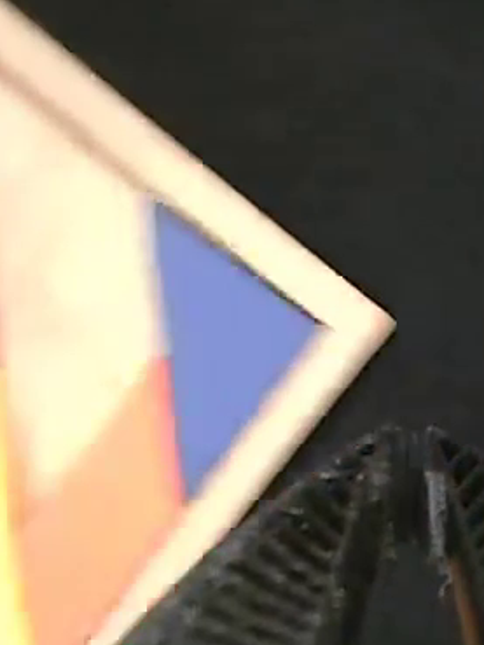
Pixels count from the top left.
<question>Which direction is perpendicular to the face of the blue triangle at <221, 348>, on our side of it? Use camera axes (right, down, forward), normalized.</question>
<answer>x=-0.14, y=-0.06, z=-0.99</answer>
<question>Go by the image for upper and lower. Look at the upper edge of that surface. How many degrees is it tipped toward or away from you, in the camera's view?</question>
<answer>away from me by 2°</answer>
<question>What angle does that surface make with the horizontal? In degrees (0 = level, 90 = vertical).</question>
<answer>3°</answer>
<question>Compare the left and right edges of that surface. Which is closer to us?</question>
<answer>the right edge</answer>
